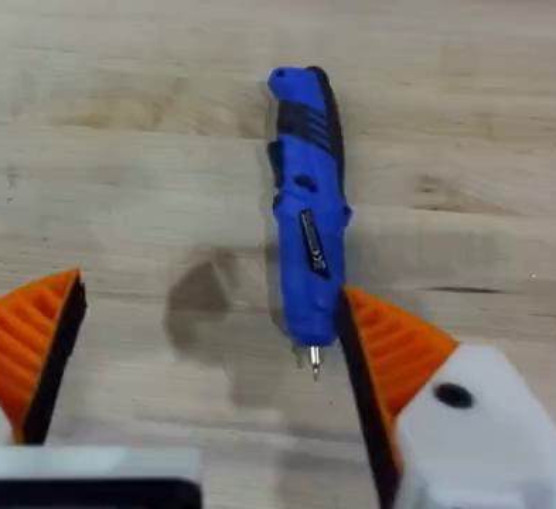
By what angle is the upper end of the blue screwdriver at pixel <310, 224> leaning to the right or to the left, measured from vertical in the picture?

To the left by 1°

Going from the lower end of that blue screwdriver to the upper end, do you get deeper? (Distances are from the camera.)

Yep

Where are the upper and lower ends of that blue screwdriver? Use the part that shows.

<307, 65> and <313, 379>

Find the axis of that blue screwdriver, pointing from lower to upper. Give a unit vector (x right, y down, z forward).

(-0.01, -1.00, 0.08)

